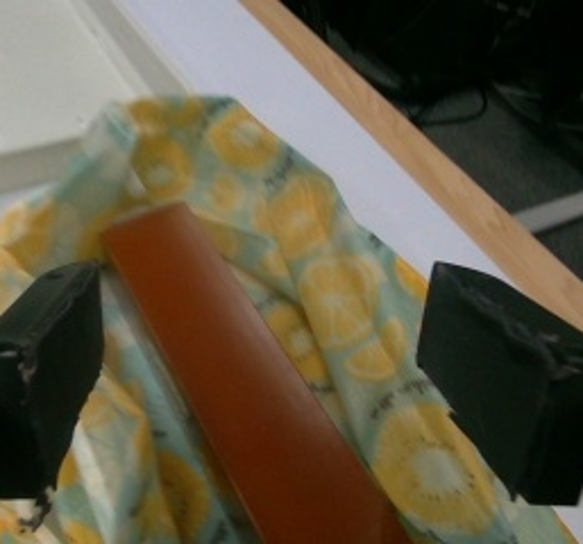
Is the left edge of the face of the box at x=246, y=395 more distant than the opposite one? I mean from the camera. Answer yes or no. no
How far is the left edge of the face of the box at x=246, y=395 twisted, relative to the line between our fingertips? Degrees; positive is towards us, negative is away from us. 6
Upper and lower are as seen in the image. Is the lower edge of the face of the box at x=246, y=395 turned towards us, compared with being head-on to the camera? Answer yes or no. yes
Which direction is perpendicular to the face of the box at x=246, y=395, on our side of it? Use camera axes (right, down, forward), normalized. (0.23, -0.57, -0.79)
